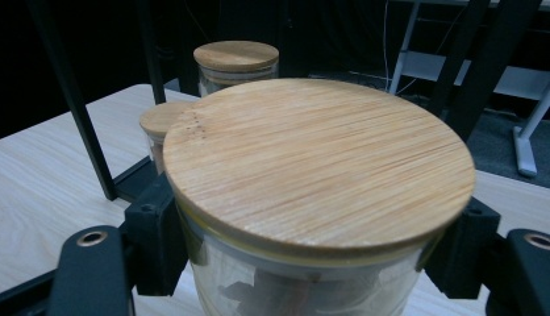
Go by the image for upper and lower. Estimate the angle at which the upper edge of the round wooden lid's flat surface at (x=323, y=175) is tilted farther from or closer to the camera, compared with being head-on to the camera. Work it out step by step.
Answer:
Normal (right, down, forward): [0.04, -0.79, -0.61]
Result: 49° farther.
